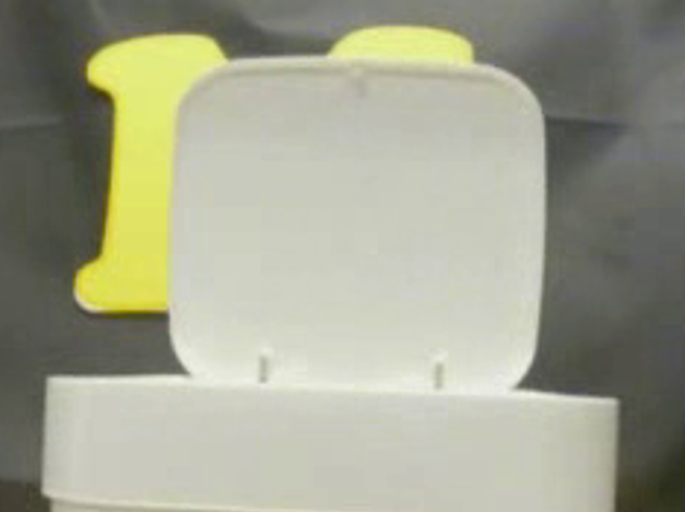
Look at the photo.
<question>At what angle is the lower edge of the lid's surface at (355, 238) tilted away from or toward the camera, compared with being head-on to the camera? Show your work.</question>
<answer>Normal (right, down, forward): [-0.05, -0.10, -0.99]
Result: 7 degrees toward the camera</answer>
